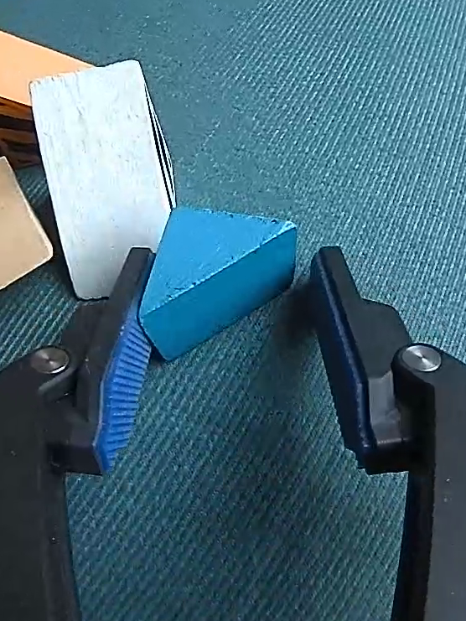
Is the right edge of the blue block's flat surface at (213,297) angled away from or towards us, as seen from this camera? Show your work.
Normal (right, down, forward): x=0.53, y=0.74, z=-0.41
Result: away
